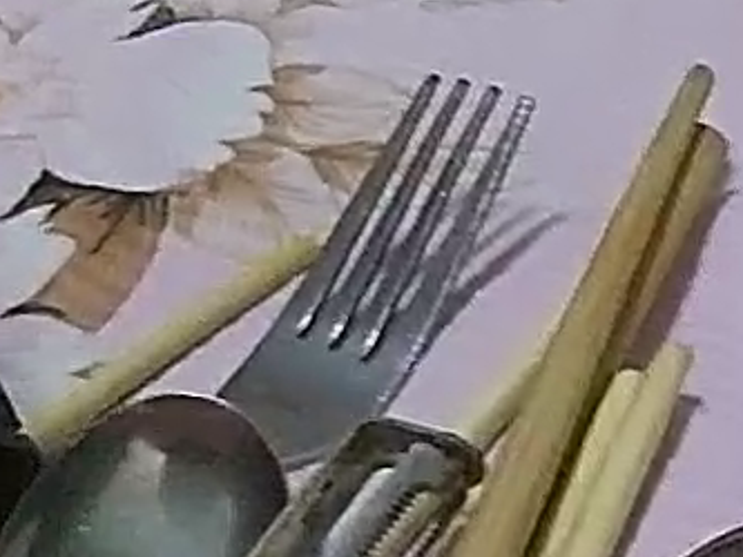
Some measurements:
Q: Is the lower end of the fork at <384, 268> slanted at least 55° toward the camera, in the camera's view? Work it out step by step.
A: Ends: lower <276, 460>; upper <499, 79>
Axis, upper to lower (right, down, forward): (-0.38, 0.65, -0.66)
Result: no
